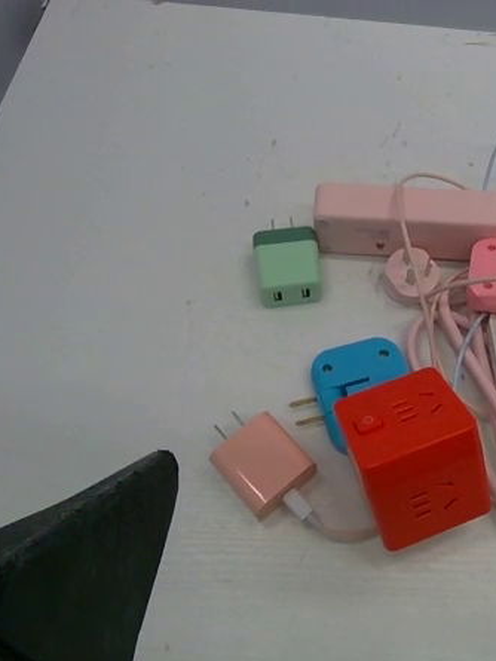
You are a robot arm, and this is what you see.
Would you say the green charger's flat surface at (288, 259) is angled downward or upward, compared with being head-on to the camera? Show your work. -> Normal (right, down, forward): x=-0.14, y=-0.41, z=-0.90
Result: up
